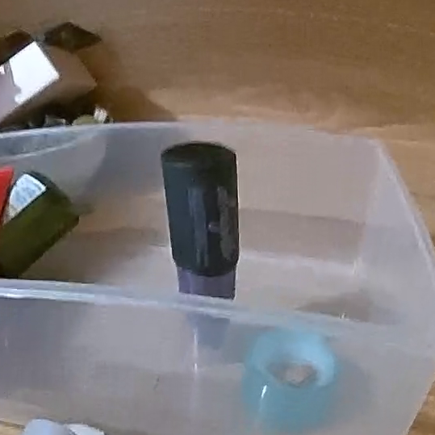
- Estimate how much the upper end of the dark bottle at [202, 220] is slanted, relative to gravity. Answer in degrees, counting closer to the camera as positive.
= -2
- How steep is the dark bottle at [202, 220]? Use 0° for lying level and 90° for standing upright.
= 88 deg
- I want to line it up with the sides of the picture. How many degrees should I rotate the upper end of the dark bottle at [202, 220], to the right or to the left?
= turn it to the right by 4 deg
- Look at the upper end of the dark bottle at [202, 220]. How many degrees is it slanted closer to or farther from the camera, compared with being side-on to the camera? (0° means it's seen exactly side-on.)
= closer to the camera by 27 deg
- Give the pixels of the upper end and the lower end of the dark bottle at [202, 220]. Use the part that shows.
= [194, 142] and [207, 300]
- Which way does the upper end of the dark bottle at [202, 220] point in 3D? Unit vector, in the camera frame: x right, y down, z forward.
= (-0.03, -0.90, -0.43)
